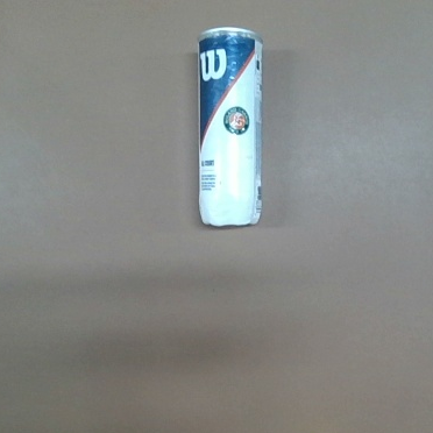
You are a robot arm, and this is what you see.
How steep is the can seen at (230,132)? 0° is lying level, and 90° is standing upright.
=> 1°
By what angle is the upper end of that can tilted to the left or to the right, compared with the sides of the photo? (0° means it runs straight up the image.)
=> 1° right
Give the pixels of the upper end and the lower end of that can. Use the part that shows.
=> (231,27) and (229,226)
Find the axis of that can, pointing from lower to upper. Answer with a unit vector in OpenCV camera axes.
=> [0.01, -1.00, -0.05]
